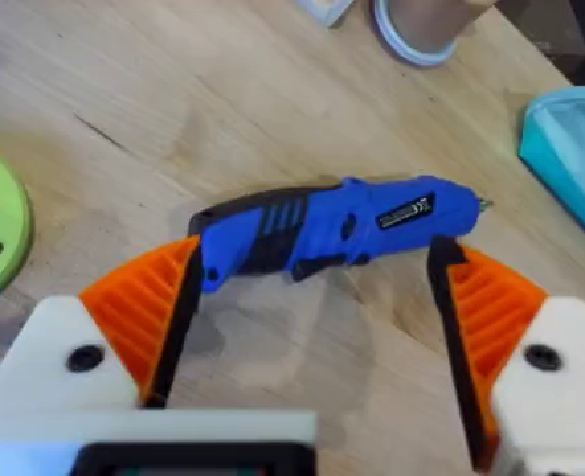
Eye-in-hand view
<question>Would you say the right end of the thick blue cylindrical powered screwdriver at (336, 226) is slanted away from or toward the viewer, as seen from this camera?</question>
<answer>Away.</answer>
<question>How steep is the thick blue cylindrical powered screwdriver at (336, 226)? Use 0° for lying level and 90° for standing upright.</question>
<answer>3°.</answer>
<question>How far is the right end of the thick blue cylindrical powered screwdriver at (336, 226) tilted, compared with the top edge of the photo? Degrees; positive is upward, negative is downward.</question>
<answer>9</answer>
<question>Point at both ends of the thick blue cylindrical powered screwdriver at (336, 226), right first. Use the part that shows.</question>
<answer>(486, 201) and (192, 249)</answer>
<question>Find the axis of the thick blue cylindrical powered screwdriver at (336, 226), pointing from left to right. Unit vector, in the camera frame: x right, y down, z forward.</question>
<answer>x=0.90, y=-0.15, z=0.40</answer>
